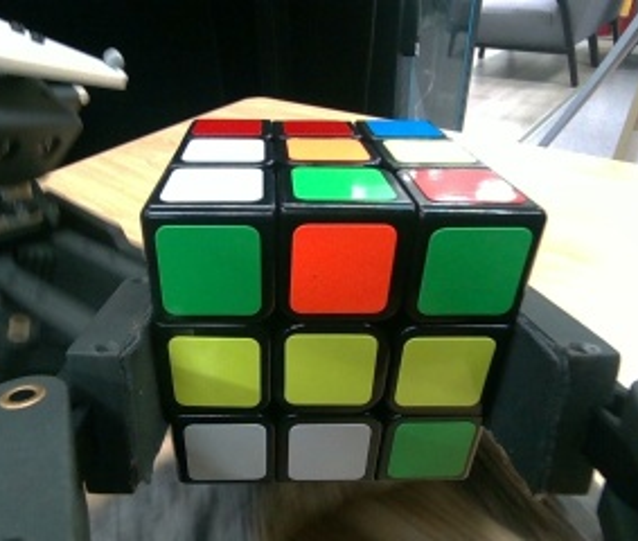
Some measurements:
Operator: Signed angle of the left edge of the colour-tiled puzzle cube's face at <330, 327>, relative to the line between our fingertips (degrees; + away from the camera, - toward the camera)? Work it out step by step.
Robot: Normal (right, down, forward): (0.09, 0.45, -0.89)
Line between the fingertips: (1.00, 0.01, 0.09)
Result: -1
